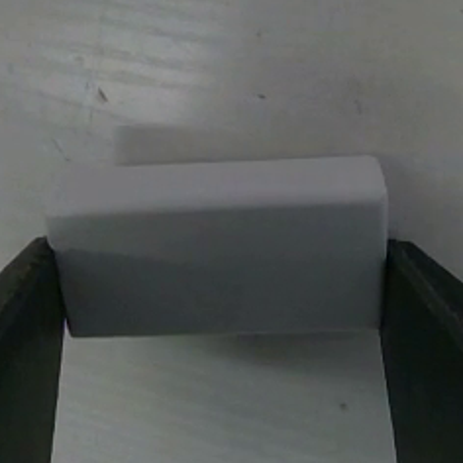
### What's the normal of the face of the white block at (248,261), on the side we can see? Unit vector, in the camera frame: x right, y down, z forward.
x=-0.06, y=0.44, z=-0.90

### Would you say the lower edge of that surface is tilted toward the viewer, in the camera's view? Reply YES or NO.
NO

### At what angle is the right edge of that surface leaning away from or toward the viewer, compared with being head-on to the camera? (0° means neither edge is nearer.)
3 degrees toward.

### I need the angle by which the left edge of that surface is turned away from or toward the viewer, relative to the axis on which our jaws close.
3 degrees away.

